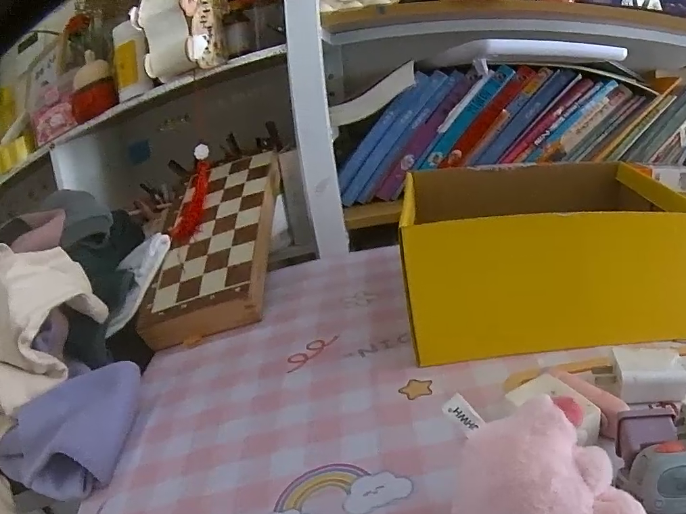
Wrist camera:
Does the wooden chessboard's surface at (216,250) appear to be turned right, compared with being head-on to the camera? no
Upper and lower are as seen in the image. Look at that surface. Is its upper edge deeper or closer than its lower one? deeper
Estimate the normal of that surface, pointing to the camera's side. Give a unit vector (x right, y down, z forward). [-0.20, -0.69, -0.70]
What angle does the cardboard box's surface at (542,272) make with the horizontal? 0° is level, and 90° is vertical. 89 deg
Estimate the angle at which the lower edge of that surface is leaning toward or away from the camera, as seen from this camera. 24 deg away from the camera
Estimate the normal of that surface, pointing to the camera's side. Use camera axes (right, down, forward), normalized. [-0.11, 0.36, -0.93]
